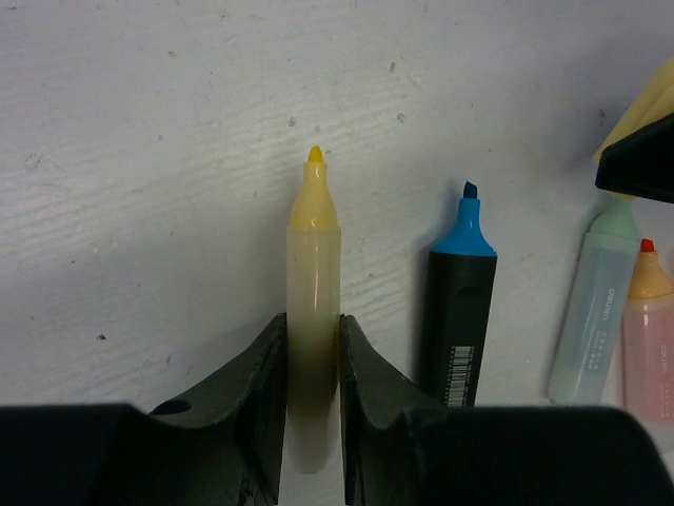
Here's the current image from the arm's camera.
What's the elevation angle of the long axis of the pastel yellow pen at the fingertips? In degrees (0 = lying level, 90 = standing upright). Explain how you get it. Ends: upper [315, 147]; lower [309, 472]
Axis, lower to upper (right, down, forward): (0.02, -1.00, -0.01)
Up: (0.24, 0.09, -0.97)
Result: 4°.
